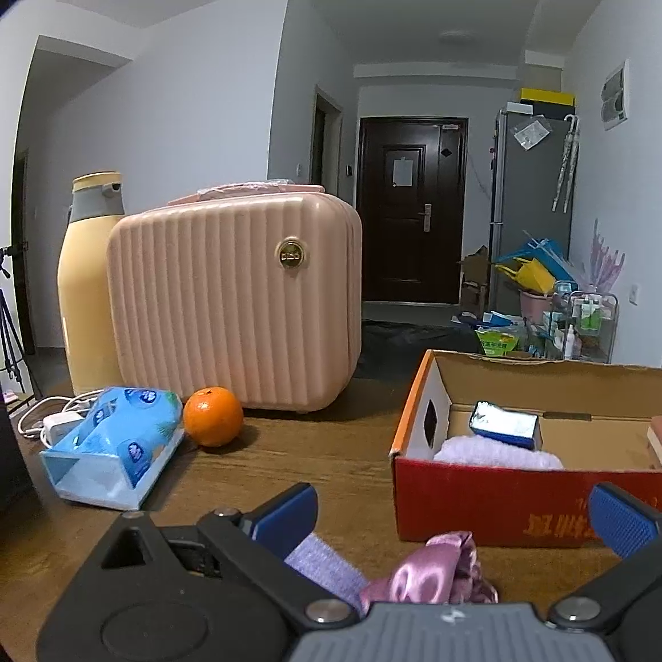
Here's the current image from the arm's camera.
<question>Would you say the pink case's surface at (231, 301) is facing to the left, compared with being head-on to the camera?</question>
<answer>yes</answer>
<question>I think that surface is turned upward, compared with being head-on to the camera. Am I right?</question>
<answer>no</answer>
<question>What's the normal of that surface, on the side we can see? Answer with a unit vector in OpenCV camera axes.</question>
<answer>[-0.23, 0.25, -0.94]</answer>
